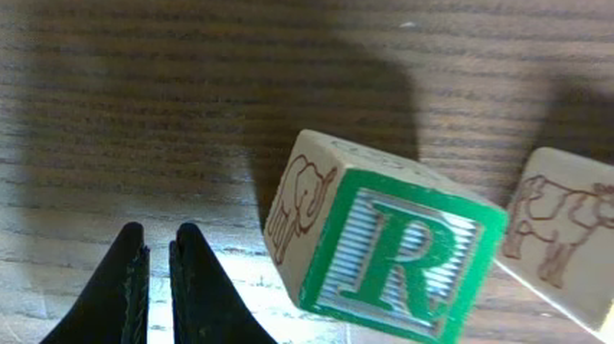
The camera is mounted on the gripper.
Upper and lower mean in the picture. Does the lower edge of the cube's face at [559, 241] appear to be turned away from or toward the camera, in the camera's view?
Toward
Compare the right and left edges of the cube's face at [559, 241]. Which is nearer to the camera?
Right
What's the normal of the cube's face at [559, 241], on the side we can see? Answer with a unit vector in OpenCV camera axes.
x=-0.91, y=-0.24, z=-0.34
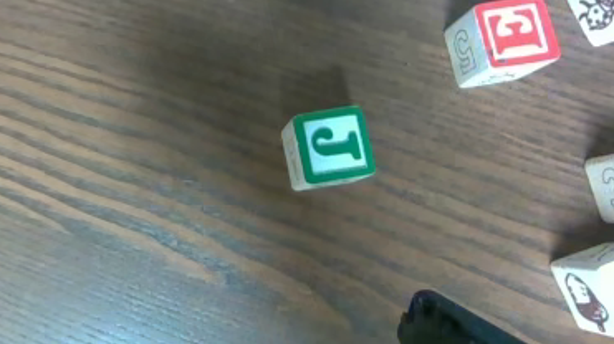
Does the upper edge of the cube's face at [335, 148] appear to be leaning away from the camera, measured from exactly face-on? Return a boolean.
True
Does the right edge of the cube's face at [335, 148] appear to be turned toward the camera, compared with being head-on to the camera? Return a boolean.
False
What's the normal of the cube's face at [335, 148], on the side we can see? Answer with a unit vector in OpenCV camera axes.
x=0.19, y=-0.11, z=-0.97
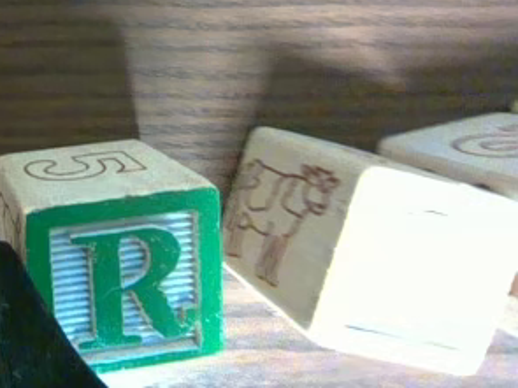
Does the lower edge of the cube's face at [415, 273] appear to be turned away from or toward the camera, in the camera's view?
Away
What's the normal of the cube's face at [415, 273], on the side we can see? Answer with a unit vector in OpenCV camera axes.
x=0.52, y=0.26, z=-0.81
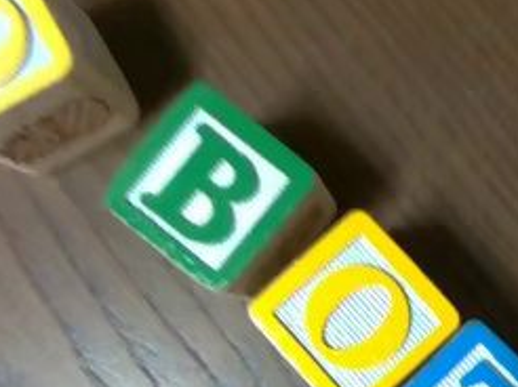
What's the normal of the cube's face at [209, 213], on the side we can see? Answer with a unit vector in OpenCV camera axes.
x=-0.24, y=-0.22, z=-0.94
